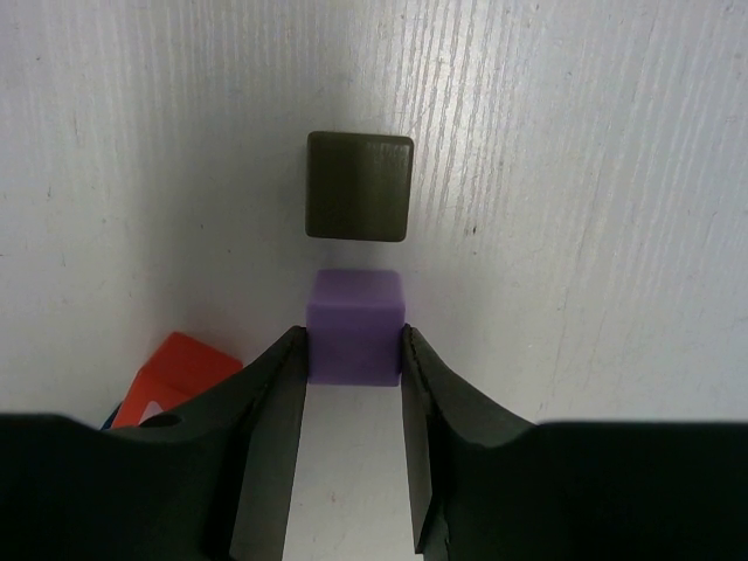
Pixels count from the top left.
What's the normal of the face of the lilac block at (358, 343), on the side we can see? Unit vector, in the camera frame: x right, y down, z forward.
[-0.01, 0.31, -0.95]

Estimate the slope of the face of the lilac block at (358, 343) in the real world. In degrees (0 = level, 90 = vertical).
3 deg

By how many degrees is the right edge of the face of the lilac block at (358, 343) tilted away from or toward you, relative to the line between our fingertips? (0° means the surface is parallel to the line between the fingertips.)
0 deg

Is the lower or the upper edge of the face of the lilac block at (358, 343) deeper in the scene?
the lower edge

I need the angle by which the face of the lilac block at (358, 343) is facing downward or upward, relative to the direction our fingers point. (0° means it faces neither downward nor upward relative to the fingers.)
32 deg upward

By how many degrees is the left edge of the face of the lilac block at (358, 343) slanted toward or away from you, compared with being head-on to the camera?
3 deg away from me

